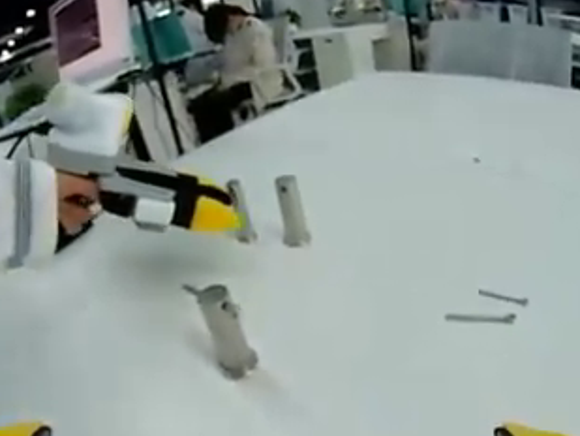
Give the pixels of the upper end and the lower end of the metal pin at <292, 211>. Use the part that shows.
<284, 175> and <299, 246>
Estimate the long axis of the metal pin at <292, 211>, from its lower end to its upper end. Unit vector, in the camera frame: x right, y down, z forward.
[-0.18, -0.86, -0.47]
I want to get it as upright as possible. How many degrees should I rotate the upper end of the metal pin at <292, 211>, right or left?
0°.
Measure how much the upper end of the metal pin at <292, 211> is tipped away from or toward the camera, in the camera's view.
Toward by 28°.
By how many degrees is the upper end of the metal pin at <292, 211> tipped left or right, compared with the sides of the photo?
Left by 11°.
